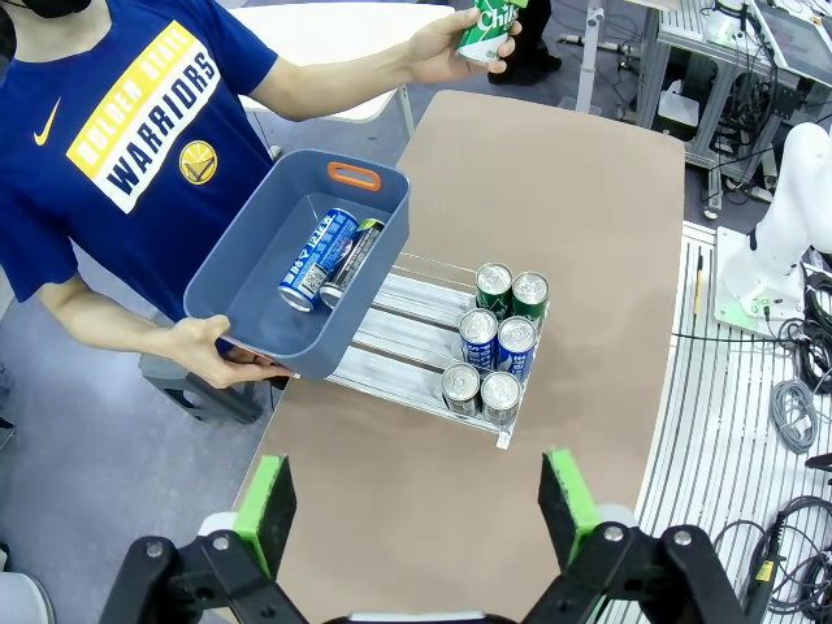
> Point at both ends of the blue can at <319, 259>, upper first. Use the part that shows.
<348, 213> and <290, 305>
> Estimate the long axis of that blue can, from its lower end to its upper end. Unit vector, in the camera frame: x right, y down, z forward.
[0.42, -0.83, 0.37]
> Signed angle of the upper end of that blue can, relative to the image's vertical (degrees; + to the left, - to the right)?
-32
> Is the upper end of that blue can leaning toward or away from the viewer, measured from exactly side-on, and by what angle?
22 degrees away from the viewer.
